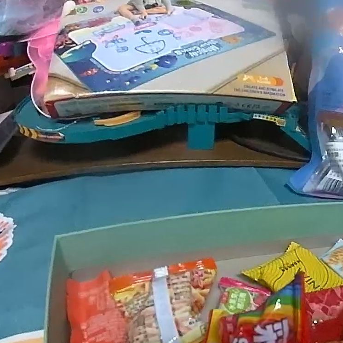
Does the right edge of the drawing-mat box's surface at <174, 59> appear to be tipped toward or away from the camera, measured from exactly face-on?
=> away from the camera
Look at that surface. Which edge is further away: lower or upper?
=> the upper edge
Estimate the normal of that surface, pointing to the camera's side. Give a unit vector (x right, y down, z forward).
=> (0.10, -0.29, -0.95)
